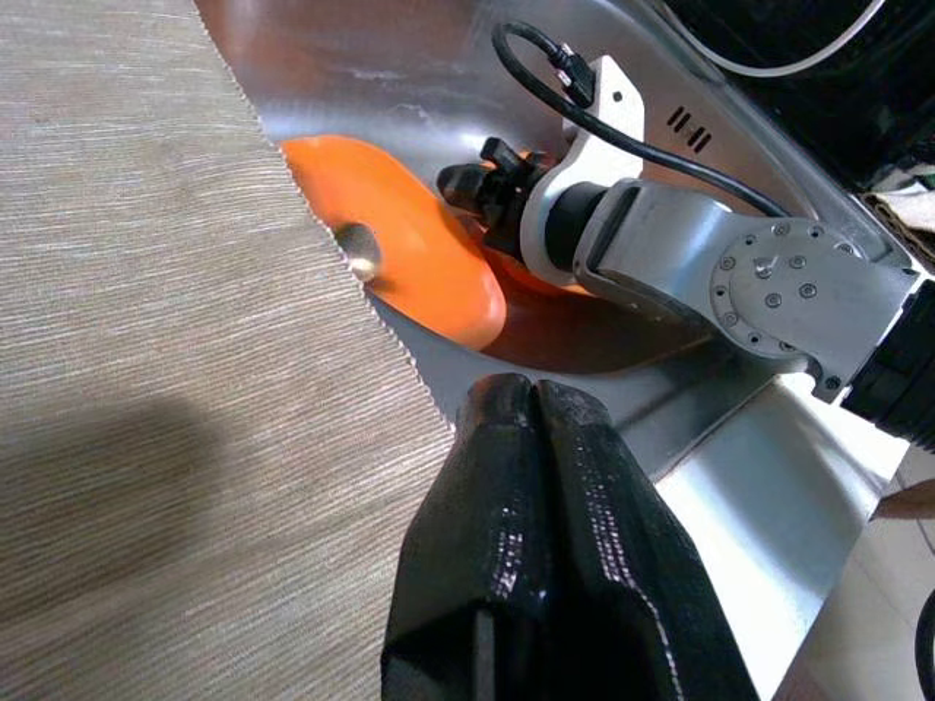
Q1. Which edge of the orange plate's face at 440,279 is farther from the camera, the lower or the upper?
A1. upper

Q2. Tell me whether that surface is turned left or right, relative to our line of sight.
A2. right

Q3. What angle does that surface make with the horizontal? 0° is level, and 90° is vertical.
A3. 2°

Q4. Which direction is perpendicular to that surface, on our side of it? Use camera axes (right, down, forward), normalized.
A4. x=0.41, y=-0.59, z=-0.69

